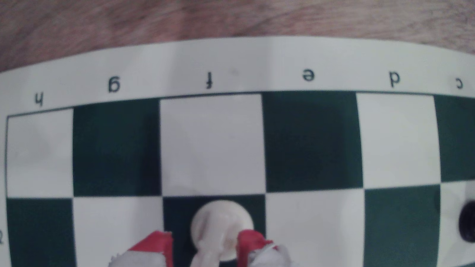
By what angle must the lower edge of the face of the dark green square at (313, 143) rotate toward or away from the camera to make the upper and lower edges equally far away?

turn it away from the camera by 7 degrees

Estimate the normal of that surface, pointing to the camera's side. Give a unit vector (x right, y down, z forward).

x=-0.04, y=-0.15, z=-0.99

